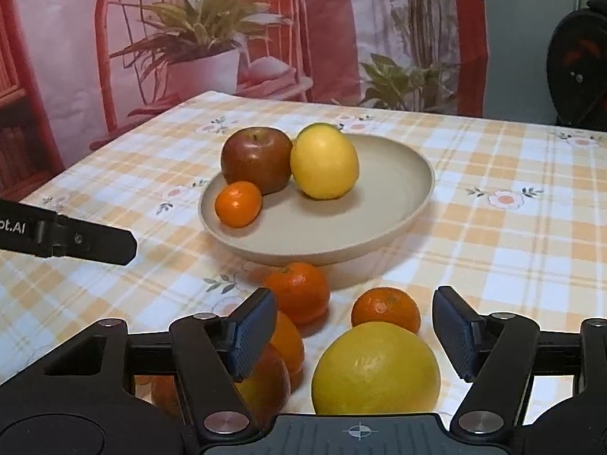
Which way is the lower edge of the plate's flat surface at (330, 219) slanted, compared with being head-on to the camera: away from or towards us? towards us
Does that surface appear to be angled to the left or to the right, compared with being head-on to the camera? to the left
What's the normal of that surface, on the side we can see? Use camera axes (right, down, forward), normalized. [-0.18, -0.79, -0.59]
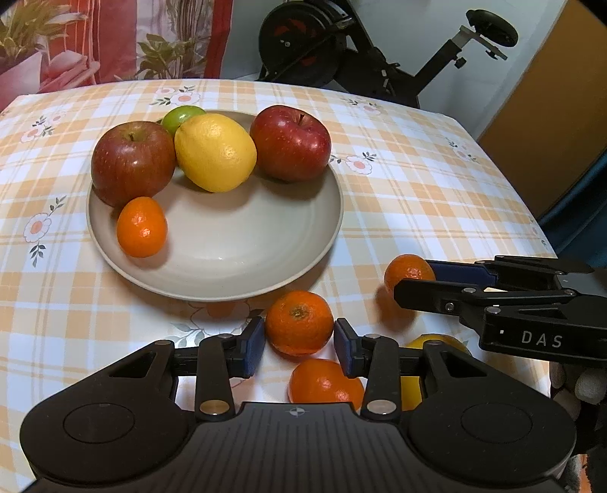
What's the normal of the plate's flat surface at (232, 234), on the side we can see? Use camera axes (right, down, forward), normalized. [0.26, -0.53, -0.81]
